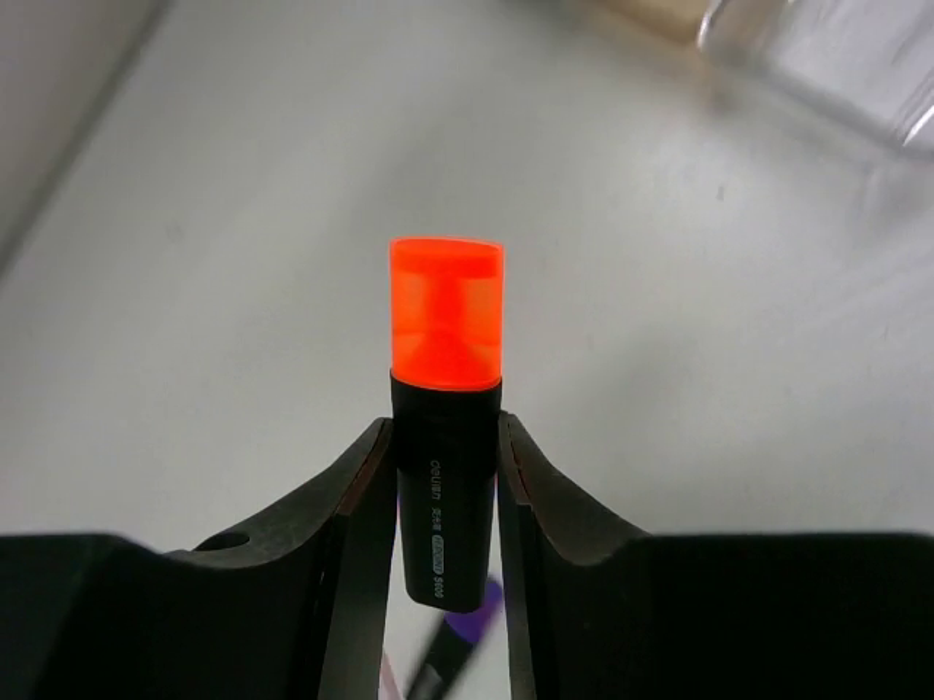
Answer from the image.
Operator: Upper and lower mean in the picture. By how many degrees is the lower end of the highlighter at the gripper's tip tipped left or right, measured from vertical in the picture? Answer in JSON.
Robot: {"direction": "right", "degrees": 1}
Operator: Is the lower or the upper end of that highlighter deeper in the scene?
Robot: the lower end
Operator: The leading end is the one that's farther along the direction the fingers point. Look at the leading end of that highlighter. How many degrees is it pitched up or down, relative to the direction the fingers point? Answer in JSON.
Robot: {"direction": "up", "degrees": 59}
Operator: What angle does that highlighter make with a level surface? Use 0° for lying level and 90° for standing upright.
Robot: 11 deg
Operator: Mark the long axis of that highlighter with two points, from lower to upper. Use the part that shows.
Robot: (448,612) and (443,238)
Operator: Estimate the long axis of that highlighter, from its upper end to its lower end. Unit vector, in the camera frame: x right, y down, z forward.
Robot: x=0.00, y=0.95, z=0.32
